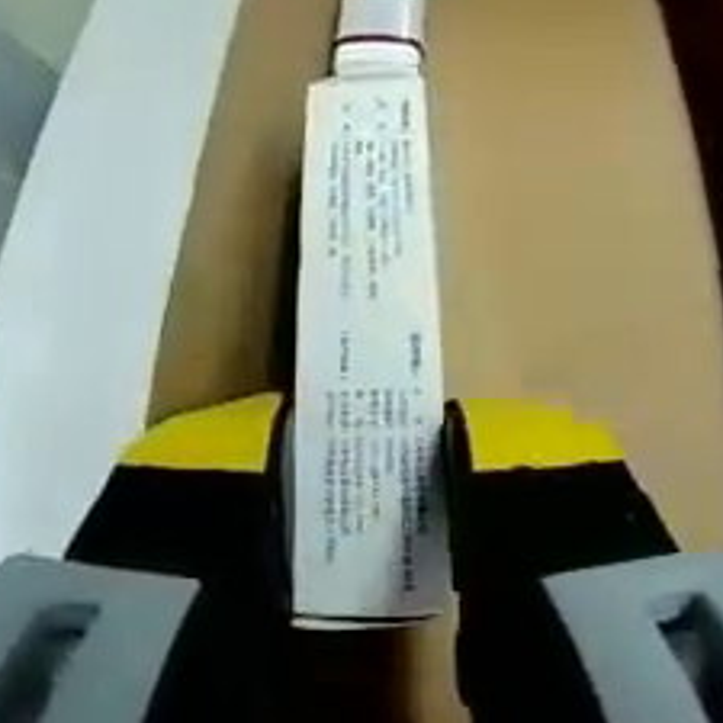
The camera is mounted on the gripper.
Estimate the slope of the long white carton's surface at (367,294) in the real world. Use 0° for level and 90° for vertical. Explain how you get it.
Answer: Normal (right, down, forward): [-0.09, -0.26, -0.96]
Up: [-0.14, -0.26, -0.96]
Result: 3°.
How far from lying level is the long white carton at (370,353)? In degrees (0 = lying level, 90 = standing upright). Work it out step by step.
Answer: Ends: upper (368,75); lower (372,626)
Axis, lower to upper (right, down, forward): [0.00, -0.96, 0.28]
Up: [-0.14, -0.26, -0.96]
Result: 1°.
